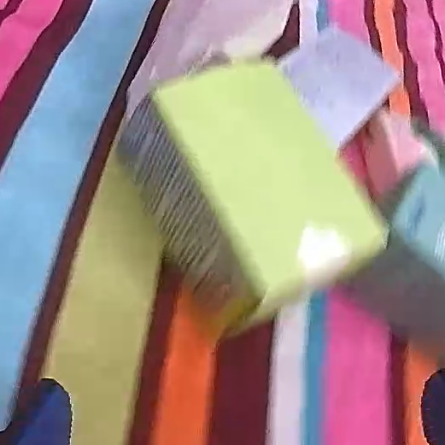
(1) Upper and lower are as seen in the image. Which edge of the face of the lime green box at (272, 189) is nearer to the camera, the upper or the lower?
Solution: lower
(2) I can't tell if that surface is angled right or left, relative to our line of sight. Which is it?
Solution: right
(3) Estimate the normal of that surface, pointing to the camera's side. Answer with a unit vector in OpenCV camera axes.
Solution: [0.33, -0.46, -0.82]
